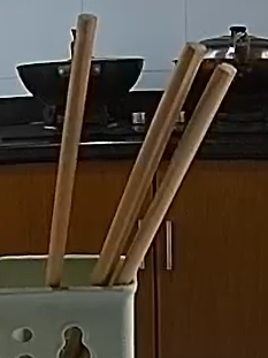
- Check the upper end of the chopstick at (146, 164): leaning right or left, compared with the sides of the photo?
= right
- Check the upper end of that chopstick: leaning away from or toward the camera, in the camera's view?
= toward
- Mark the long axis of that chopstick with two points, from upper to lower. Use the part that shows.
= (196, 43) and (98, 286)
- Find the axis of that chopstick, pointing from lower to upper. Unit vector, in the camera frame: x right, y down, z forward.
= x=0.33, y=-0.84, z=-0.44
